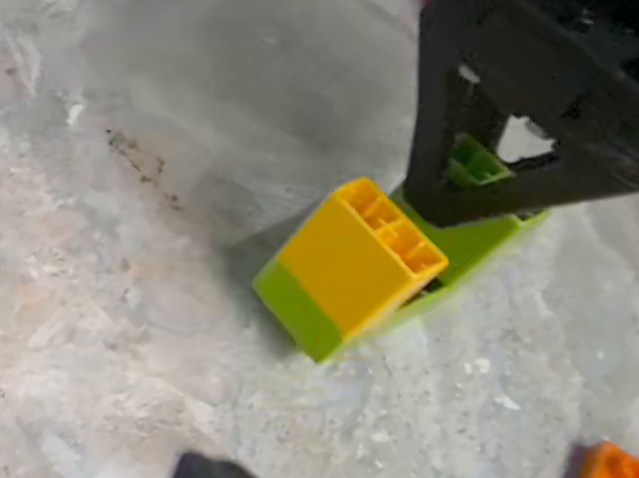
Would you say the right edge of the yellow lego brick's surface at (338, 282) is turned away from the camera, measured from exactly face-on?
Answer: No.
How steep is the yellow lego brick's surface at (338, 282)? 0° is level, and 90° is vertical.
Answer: 78°.
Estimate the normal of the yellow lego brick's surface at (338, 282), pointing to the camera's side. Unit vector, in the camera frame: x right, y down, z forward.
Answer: (-0.59, 0.34, -0.73)
